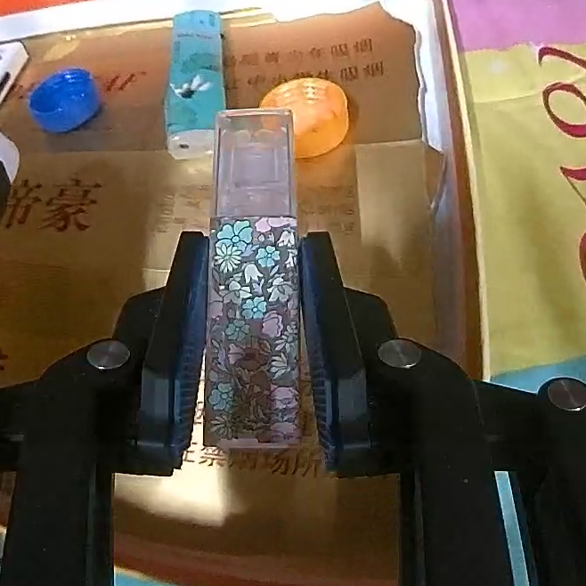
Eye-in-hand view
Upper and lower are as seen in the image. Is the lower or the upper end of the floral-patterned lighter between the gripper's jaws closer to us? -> Lower.
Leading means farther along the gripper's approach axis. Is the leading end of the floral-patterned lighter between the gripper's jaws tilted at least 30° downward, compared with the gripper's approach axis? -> No.
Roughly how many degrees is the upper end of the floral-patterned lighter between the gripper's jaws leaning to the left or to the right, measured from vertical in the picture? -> Left by 1°.
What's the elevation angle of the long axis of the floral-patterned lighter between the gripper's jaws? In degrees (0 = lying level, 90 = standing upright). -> 7°.
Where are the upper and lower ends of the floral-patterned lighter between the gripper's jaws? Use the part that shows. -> (249, 110) and (252, 448)
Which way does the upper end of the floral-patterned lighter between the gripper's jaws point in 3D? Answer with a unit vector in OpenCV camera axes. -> (-0.04, -0.96, 0.28)
